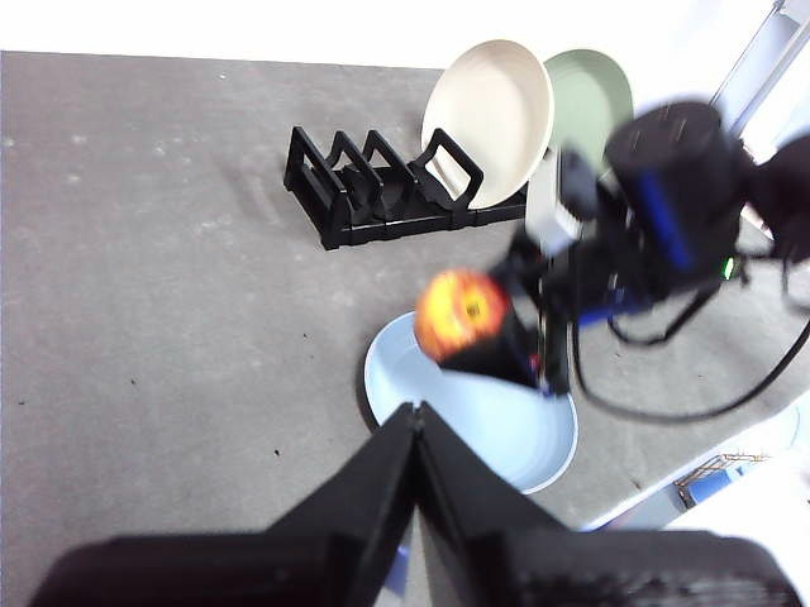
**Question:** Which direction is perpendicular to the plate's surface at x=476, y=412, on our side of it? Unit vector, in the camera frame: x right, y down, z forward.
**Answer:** (0.28, -0.67, -0.69)

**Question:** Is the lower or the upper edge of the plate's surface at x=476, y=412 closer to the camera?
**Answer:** lower

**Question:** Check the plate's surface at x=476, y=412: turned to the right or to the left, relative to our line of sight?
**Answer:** right

